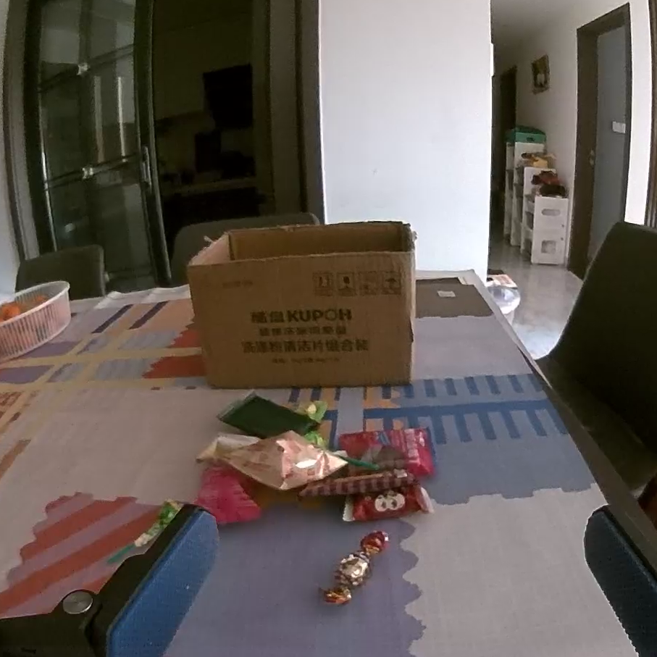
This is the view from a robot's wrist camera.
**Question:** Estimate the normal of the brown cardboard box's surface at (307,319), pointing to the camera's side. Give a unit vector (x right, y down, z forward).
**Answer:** [-0.12, 0.45, -0.89]

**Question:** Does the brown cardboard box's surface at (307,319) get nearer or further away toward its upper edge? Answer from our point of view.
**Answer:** Nearer

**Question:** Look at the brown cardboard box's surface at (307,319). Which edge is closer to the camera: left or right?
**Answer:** Right

